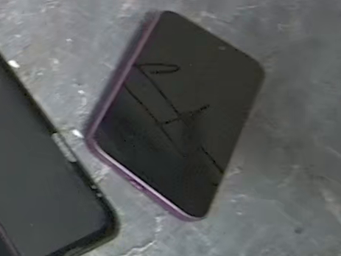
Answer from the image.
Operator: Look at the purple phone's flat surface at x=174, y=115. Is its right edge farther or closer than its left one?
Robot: farther
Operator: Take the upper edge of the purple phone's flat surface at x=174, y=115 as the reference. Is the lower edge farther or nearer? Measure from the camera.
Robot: nearer
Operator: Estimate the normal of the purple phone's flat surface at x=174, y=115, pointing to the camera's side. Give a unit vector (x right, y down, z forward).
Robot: [0.61, -0.39, -0.69]
